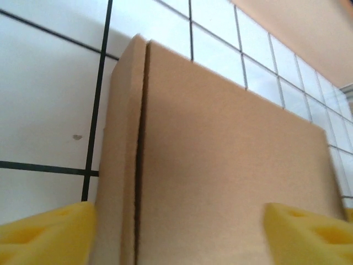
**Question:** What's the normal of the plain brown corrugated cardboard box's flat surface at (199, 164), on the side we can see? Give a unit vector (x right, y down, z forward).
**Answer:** x=0.59, y=-0.27, z=-0.76

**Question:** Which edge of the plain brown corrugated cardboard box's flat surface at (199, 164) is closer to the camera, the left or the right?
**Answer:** left

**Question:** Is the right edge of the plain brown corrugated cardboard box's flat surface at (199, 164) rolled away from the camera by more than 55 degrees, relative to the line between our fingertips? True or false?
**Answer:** false

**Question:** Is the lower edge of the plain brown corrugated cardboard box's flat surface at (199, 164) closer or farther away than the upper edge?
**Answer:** closer

